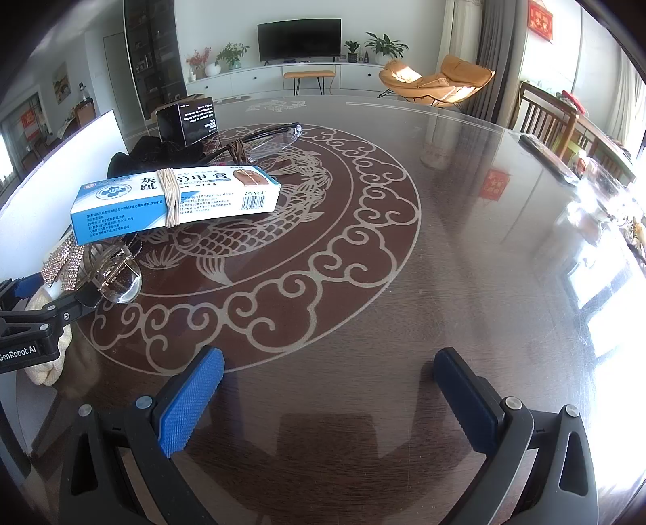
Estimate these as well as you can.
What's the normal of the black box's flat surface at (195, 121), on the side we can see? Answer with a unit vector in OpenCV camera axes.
x=1.00, y=0.00, z=-0.03
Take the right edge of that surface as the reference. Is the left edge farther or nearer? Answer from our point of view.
nearer
